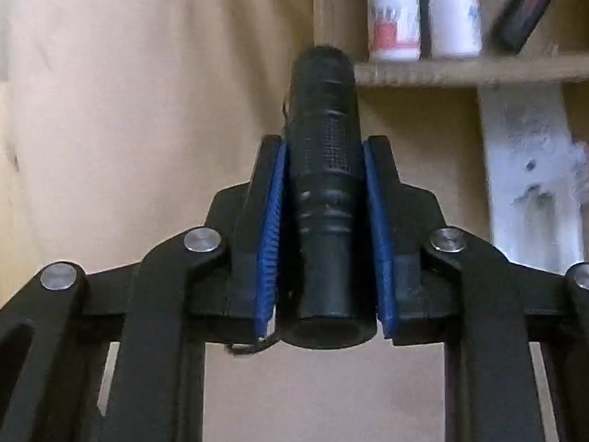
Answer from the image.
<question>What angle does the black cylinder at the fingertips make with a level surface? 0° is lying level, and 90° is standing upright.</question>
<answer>34°</answer>
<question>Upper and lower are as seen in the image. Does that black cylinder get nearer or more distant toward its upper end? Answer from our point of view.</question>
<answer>more distant</answer>
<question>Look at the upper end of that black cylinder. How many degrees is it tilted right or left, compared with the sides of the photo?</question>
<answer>left by 3°</answer>
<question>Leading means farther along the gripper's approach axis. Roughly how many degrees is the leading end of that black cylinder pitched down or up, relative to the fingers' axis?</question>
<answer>up by 22°</answer>
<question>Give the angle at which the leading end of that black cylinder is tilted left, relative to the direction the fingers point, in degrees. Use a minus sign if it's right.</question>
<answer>2</answer>
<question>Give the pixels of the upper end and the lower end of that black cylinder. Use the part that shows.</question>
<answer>319,46 and 333,348</answer>
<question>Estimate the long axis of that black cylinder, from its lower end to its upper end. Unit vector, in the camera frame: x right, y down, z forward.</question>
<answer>x=0.01, y=-0.87, z=0.49</answer>
